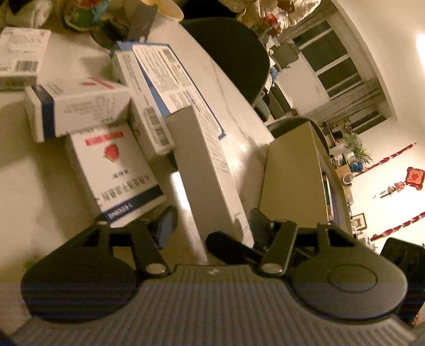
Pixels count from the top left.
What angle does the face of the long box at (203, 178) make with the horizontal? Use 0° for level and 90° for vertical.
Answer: 78°.
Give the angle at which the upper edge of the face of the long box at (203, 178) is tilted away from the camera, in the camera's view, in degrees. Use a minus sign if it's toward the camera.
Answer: -4
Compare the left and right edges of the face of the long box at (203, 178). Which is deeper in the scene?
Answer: Left.
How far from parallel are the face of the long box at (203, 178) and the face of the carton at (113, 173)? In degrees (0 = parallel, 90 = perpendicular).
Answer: 79°.
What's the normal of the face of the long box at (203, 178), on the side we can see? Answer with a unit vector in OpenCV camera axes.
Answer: (-0.46, 0.04, -0.88)
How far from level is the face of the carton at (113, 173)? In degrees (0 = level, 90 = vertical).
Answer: 0°.
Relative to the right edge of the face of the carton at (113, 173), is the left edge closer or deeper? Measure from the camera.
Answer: Closer.
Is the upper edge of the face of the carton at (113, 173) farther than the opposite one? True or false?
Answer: True.
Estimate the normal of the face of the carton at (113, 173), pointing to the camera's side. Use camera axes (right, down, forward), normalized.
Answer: (0.71, -0.36, -0.61)
